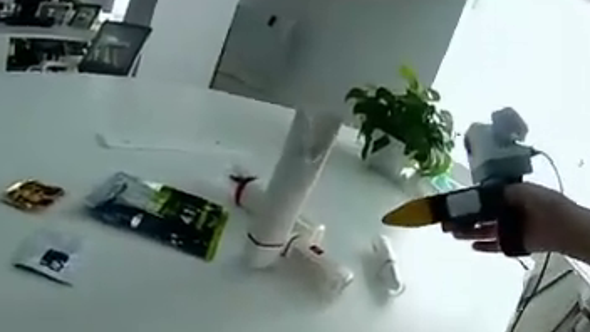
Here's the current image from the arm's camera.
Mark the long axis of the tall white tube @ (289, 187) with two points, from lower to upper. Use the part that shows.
(252, 266) and (325, 108)

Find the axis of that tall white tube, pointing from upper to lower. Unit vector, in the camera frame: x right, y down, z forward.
(-0.40, 0.88, 0.25)

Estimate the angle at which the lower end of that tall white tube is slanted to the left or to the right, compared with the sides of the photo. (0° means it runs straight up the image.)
25 degrees left

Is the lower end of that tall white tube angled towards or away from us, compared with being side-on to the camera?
away

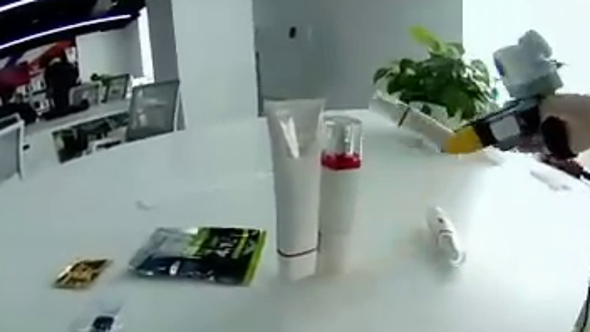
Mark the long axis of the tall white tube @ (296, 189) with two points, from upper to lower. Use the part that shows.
(295, 99) and (295, 279)

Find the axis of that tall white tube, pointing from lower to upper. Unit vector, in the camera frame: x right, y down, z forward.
(0.00, -0.96, -0.28)

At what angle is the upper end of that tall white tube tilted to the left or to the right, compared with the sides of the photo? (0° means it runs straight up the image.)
0 degrees

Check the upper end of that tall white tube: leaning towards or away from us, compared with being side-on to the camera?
towards

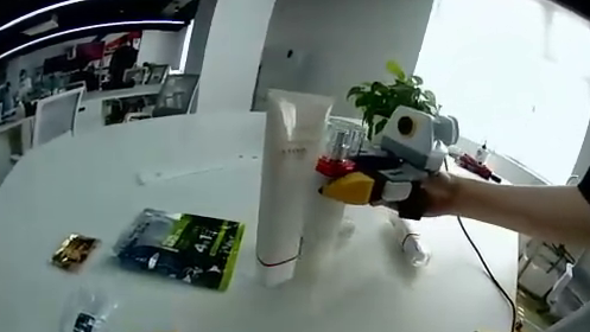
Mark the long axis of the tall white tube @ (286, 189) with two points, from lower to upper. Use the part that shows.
(275, 286) and (303, 92)

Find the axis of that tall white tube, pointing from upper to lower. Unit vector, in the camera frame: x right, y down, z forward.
(-0.15, 0.93, 0.32)

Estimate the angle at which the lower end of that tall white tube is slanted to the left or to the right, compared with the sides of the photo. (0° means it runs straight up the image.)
8 degrees left

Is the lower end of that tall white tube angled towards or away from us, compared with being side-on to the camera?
away

